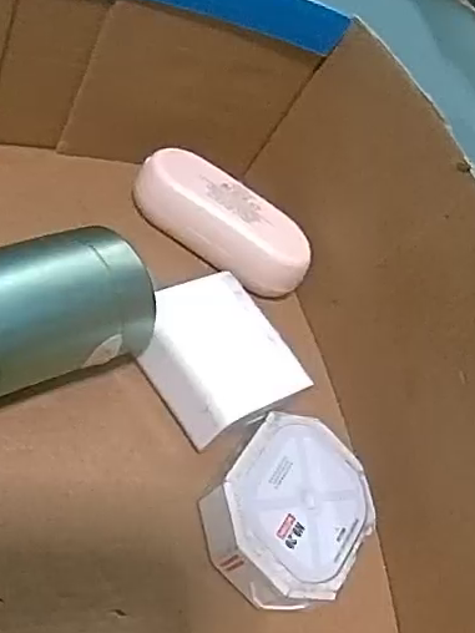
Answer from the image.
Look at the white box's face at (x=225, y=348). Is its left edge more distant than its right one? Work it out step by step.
Normal (right, down, forward): (0.47, -0.53, -0.70)
Result: Nope
